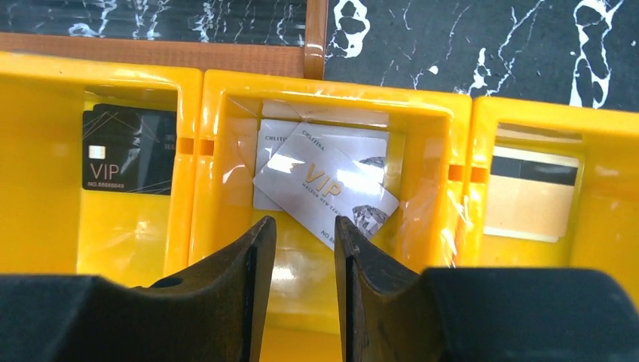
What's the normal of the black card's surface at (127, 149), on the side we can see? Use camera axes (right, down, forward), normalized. x=-0.02, y=0.10, z=-1.00
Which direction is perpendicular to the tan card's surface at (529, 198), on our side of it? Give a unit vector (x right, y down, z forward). x=0.00, y=0.07, z=-1.00
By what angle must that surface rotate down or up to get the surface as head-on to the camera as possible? Turn it 8 degrees up.
